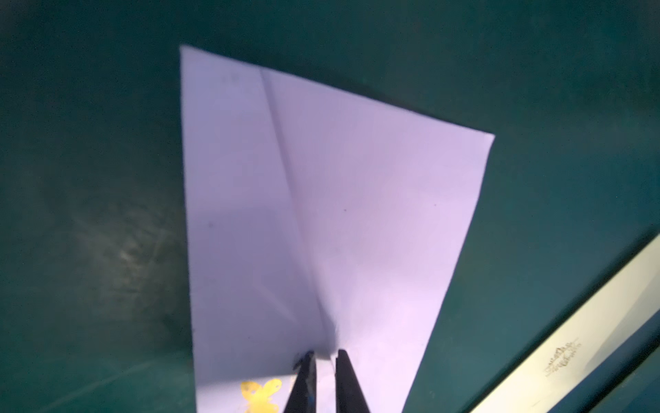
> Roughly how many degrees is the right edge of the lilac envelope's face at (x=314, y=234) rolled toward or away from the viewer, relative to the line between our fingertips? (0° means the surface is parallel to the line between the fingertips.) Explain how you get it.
Normal (right, down, forward): [0.30, 0.29, -0.91]
Line between the fingertips: [1.00, 0.00, 0.01]
Result: 17° away
